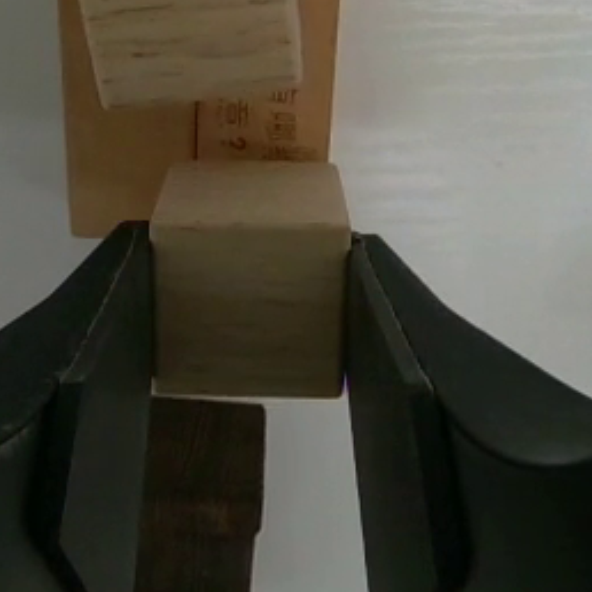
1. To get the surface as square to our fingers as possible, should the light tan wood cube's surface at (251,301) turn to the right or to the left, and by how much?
turn it 1° right
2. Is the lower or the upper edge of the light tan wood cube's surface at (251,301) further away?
lower
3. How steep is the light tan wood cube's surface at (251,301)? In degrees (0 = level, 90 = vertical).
7°
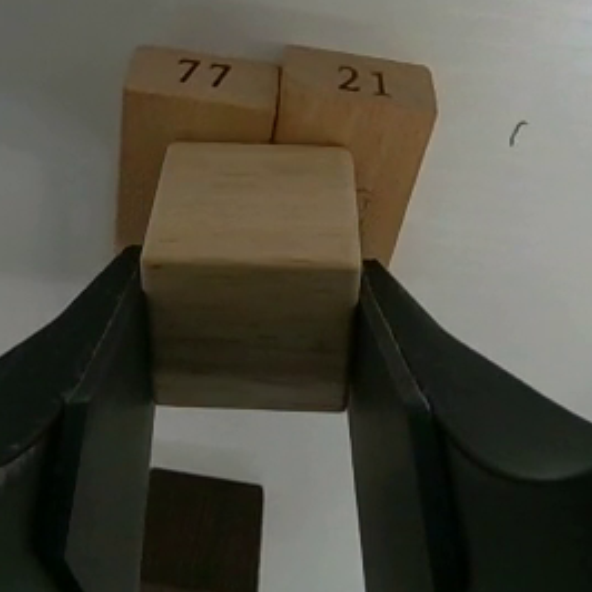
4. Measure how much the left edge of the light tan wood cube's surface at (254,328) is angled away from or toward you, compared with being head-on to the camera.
3° away
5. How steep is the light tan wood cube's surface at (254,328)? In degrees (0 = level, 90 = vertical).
7°
